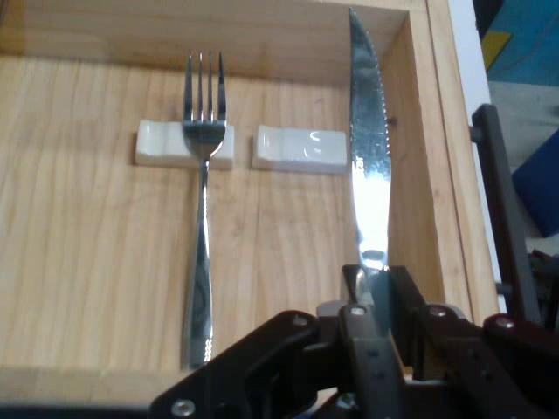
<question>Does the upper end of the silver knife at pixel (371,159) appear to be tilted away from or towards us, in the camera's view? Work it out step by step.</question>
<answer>Ends: upper (365,7); lower (378,303)
Axis, lower to upper (right, down, forward): [0.02, -0.93, 0.36]
Result: Away</answer>
